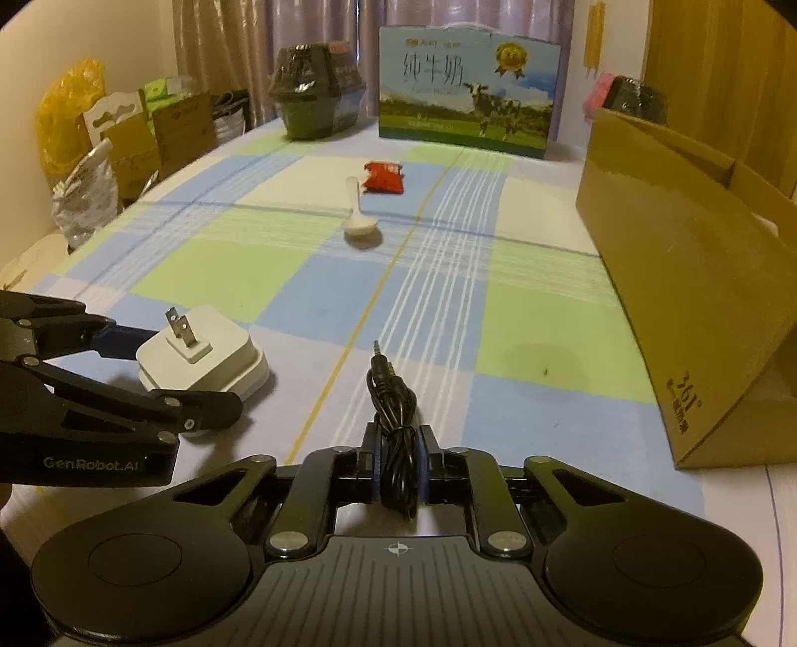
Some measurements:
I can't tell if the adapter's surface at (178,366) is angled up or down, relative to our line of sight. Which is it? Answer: Up
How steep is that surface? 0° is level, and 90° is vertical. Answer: 3 degrees
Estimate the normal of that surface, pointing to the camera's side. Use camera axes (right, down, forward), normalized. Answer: (0.02, -0.70, -0.71)
